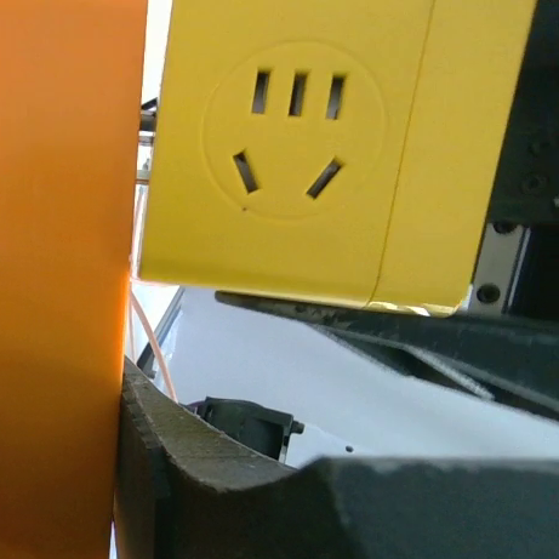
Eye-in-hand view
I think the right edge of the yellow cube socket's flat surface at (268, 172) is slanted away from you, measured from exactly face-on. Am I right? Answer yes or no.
yes
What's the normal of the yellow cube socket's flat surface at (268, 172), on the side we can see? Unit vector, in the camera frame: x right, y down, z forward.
[0.29, 0.12, -0.95]
